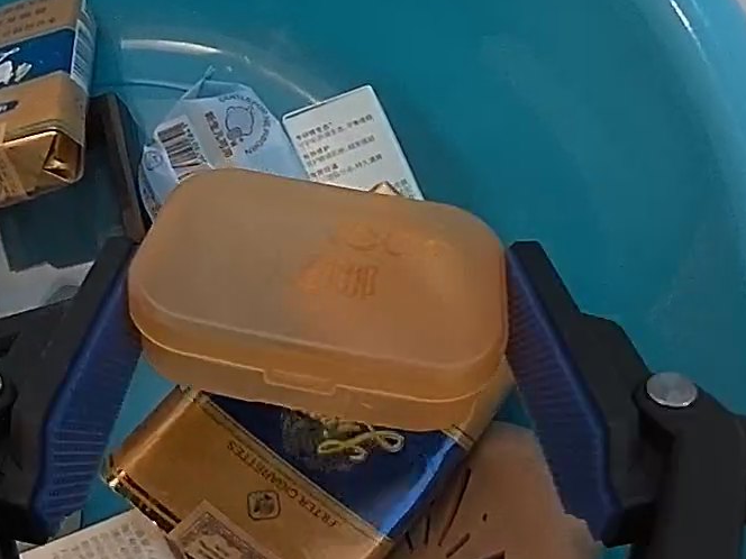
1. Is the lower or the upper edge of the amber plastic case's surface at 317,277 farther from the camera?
upper
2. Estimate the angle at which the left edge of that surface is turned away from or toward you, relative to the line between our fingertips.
3° toward
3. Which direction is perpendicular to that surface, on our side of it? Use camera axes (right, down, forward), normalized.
[0.12, -0.55, -0.83]
